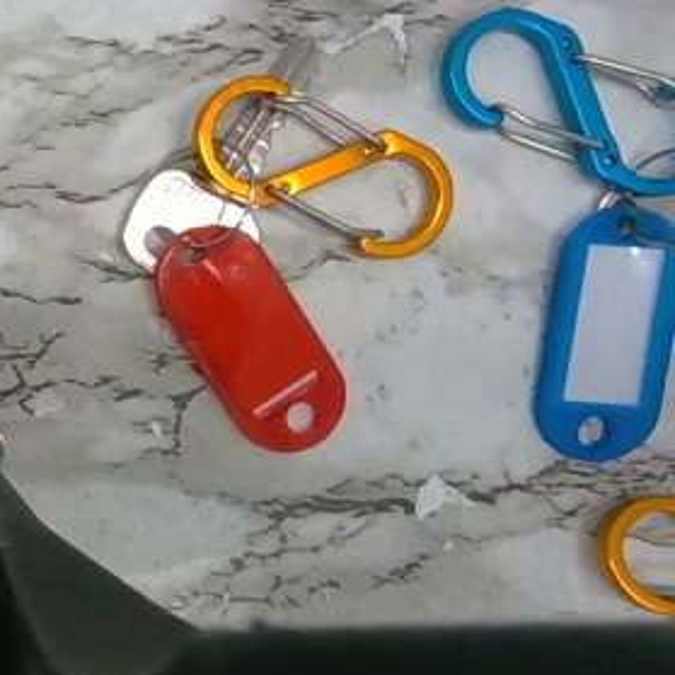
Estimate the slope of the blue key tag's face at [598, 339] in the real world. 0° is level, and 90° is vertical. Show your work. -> Normal (right, down, forward): x=0.34, y=0.10, z=-0.93
Up: x=0.35, y=0.08, z=-0.93
Result: 1°
